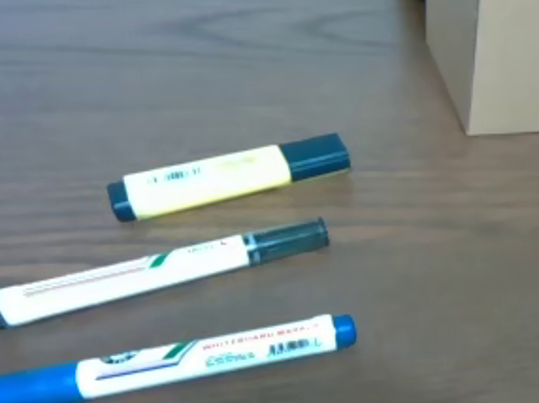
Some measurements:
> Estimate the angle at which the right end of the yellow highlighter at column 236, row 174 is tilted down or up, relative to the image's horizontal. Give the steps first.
Ends: right column 347, row 148; left column 110, row 204
Result: Up by 13°
